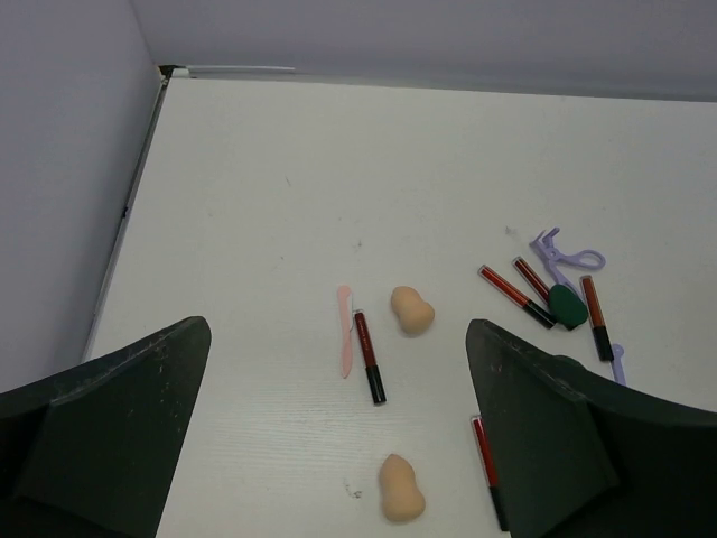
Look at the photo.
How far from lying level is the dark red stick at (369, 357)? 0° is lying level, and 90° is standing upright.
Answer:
2°.
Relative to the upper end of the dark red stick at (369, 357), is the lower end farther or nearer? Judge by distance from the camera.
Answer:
Nearer.
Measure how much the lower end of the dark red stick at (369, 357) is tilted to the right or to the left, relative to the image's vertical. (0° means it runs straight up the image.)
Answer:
14° to the right.
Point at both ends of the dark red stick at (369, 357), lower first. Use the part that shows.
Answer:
(380, 404) and (357, 311)
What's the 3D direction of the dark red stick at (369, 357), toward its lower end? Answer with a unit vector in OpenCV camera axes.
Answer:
(0.22, 0.85, -0.48)
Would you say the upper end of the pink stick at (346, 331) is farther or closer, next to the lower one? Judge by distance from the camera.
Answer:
Farther.
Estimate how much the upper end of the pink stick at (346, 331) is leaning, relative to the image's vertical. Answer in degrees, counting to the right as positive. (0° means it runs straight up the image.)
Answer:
-2
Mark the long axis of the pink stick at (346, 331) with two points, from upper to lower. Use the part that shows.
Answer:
(344, 285) and (348, 378)
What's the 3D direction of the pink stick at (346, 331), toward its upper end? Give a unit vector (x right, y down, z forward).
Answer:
(-0.05, -0.88, 0.47)
